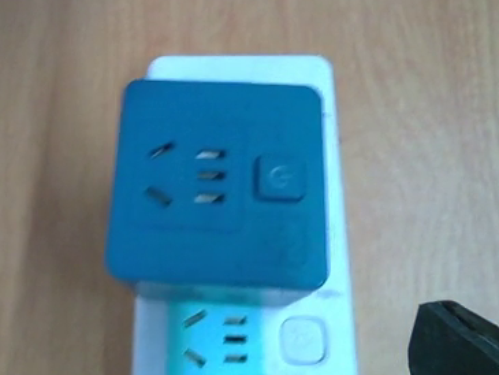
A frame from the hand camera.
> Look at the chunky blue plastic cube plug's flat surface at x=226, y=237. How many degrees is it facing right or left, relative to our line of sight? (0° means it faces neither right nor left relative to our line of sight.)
3° right
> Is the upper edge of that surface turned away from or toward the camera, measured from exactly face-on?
away from the camera
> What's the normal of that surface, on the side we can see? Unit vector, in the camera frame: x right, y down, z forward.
[0.09, -0.27, -0.96]
